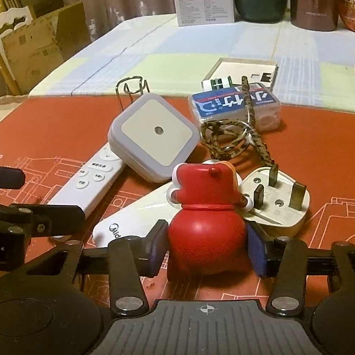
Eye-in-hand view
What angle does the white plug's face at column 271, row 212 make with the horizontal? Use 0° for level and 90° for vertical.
6°
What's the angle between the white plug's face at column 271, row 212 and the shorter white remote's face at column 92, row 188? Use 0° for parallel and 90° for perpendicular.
10°
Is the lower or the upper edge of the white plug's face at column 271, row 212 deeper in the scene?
upper
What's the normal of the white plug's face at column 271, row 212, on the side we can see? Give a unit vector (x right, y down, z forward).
x=-0.11, y=-0.61, z=-0.79
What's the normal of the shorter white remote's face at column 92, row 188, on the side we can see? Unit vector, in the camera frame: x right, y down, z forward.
x=-0.11, y=-0.74, z=-0.66
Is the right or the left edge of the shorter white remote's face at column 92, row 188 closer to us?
right
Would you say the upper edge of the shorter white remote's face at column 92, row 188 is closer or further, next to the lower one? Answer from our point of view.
further
